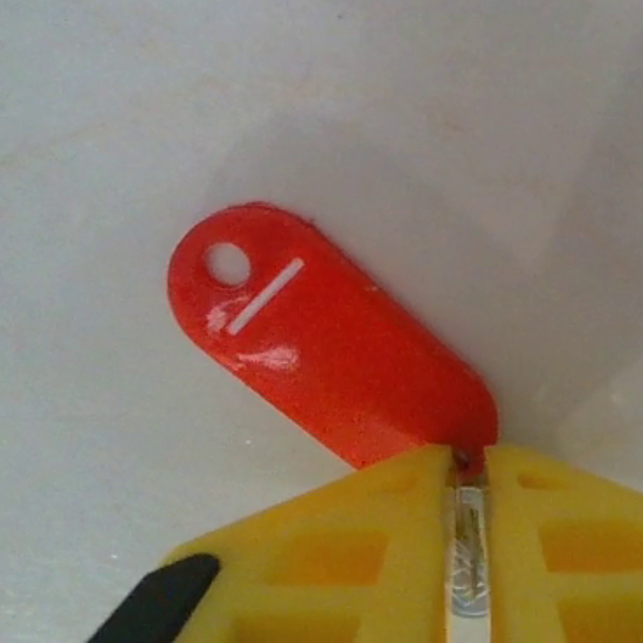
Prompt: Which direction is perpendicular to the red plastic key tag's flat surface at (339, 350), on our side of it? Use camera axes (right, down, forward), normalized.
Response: x=-0.15, y=0.42, z=-0.89

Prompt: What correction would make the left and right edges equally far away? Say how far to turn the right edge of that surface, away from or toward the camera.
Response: turn it away from the camera by 8 deg

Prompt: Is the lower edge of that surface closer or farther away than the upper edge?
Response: farther away

